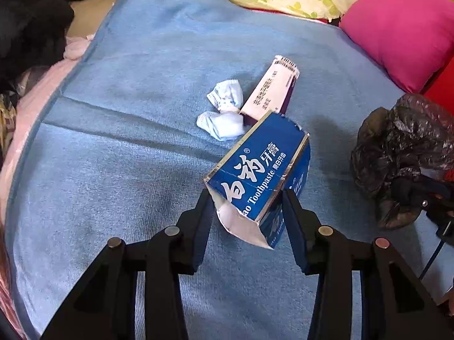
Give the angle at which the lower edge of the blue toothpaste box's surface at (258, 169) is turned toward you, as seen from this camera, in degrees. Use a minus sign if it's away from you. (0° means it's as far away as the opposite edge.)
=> 29
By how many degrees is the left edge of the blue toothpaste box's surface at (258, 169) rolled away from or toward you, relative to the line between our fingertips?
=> Toward by 13 deg.
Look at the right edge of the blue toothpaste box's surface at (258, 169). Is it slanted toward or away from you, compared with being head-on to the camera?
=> Away.
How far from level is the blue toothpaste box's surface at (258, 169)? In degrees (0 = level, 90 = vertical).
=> 7 deg.
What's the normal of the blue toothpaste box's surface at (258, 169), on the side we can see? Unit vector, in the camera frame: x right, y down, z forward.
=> (0.16, -0.46, -0.87)
